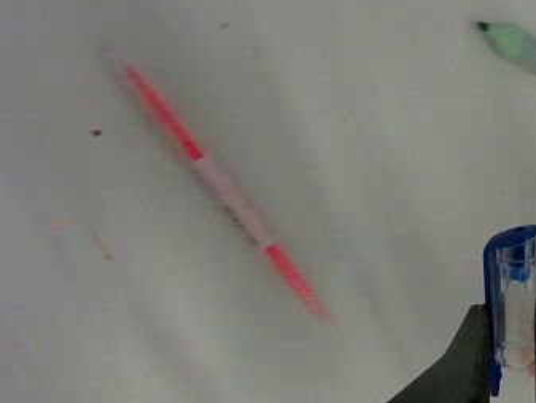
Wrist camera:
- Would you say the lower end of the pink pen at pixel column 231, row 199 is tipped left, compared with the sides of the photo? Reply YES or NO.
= NO
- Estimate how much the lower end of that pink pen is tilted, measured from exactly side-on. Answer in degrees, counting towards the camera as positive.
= -7
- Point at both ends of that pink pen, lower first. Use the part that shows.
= column 326, row 317 and column 123, row 63
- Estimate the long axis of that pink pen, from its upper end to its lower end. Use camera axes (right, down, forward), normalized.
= x=0.58, y=0.80, z=0.14
